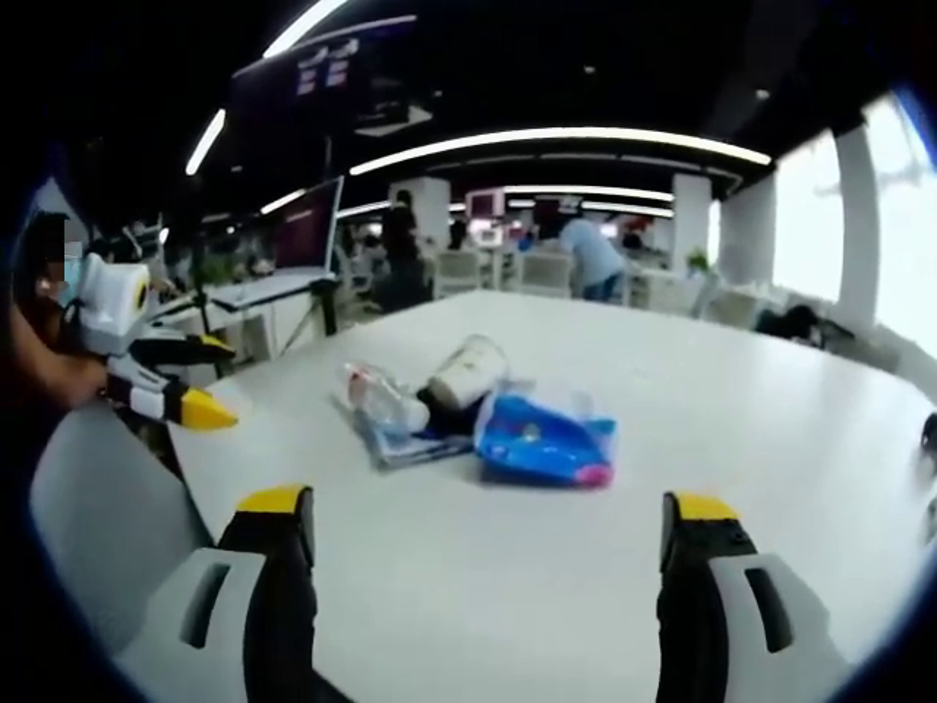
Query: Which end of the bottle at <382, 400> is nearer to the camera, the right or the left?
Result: Right
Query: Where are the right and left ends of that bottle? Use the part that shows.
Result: <421, 433> and <345, 366>
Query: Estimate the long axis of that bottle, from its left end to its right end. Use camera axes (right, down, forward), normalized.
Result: [0.75, 0.43, -0.49]
